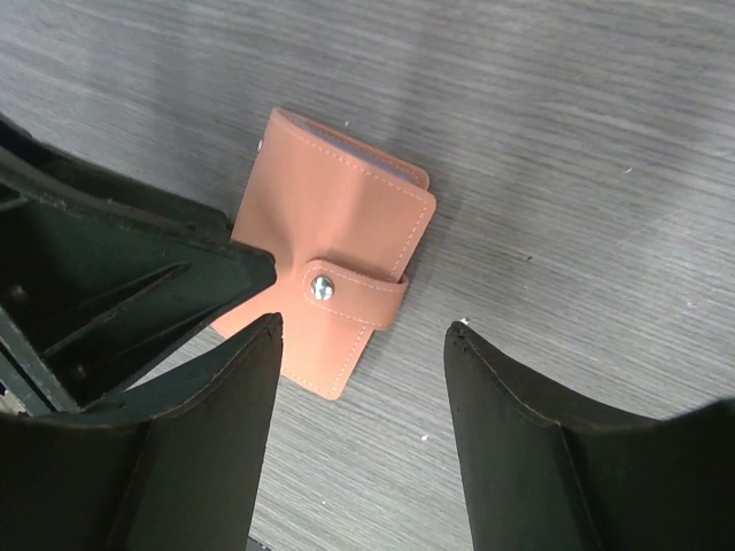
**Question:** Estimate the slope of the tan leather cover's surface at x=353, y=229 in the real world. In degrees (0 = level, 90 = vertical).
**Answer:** 8°.

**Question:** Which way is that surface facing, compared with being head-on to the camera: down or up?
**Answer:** Down.

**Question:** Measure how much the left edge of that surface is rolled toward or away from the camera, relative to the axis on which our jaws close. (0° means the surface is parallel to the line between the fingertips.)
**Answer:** 12° away from the camera.

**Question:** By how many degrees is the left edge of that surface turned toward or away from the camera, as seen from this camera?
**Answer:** 14° away from the camera.

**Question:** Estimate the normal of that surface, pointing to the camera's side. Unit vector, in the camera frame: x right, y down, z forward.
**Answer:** (-0.21, 0.32, -0.92)

